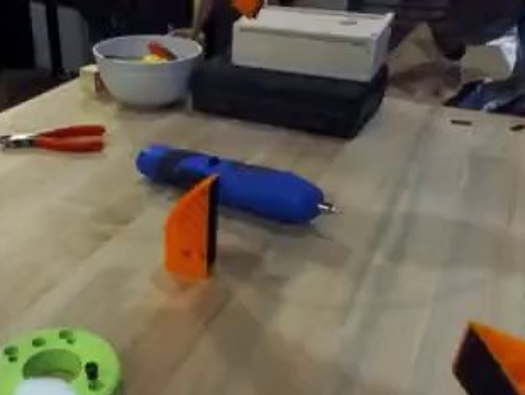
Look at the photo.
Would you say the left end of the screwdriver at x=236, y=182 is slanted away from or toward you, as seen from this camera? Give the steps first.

Ends: left x=138, y=153; right x=335, y=212
Axis, right to left (right, down, forward): x=-0.85, y=-0.26, z=0.45
Result: away

